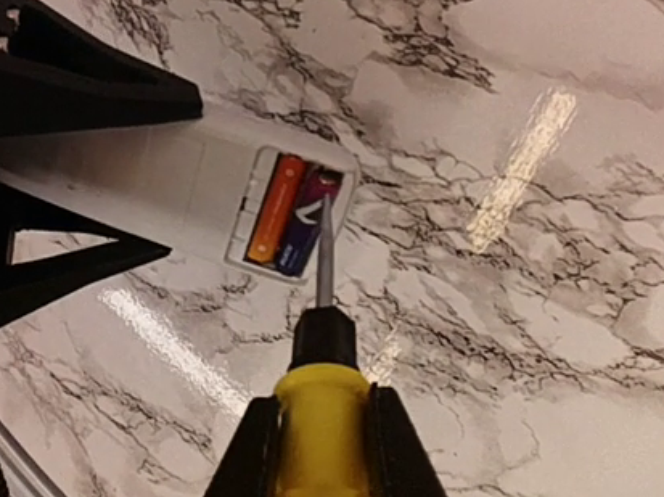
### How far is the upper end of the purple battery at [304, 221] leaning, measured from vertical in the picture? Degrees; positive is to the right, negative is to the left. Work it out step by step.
Ends: upper [323, 167]; lower [286, 275]
Result: 19

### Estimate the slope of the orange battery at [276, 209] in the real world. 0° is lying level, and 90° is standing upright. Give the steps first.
Ends: upper [294, 156]; lower [258, 263]
Axis, lower to upper (right, down, forward): x=0.32, y=-0.78, z=-0.54
Up: x=-0.22, y=-0.01, z=-0.98
Result: 27°

